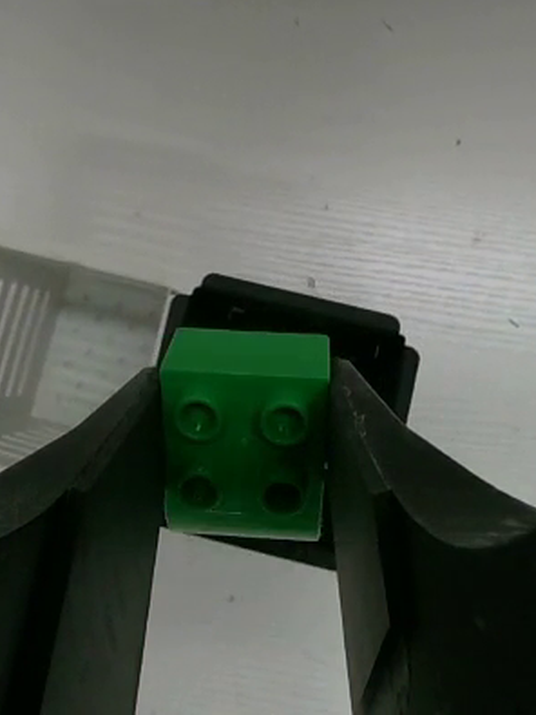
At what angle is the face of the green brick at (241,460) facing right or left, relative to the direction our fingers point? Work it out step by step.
Normal (right, down, forward): (-0.02, 0.34, -0.94)
Fingers: (0.00, -0.83, 0.56)
Result: 0°

